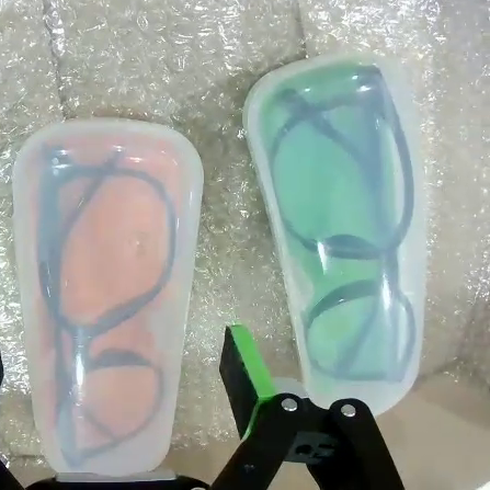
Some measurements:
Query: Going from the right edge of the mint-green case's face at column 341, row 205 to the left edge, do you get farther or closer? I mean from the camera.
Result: closer
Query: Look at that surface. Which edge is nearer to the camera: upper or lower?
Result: the upper edge
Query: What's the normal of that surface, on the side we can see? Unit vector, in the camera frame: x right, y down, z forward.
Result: (0.14, 0.35, -0.92)
